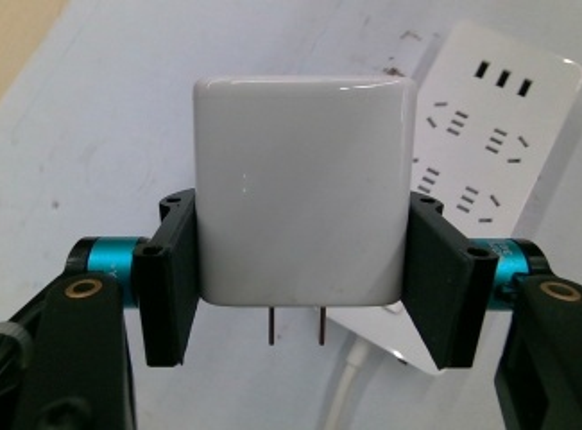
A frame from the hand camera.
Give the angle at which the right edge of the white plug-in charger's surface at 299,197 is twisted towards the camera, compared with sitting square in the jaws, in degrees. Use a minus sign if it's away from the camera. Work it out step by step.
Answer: Normal (right, down, forward): [0.05, 0.21, -0.98]
Line between the fingertips: [1.00, 0.00, 0.07]
Result: 1
